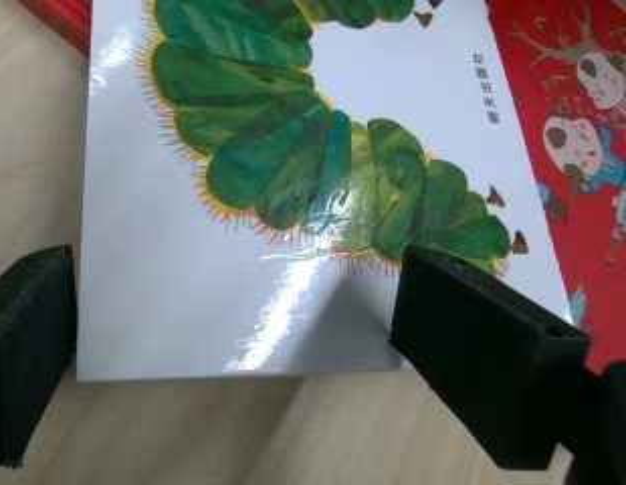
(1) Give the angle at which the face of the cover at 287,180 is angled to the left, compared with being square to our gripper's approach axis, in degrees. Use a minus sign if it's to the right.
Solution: -12
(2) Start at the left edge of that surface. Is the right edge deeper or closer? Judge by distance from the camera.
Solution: deeper
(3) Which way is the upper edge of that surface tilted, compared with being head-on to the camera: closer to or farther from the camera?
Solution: farther
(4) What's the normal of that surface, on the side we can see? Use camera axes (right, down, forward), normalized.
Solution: [0.41, -0.27, -0.87]
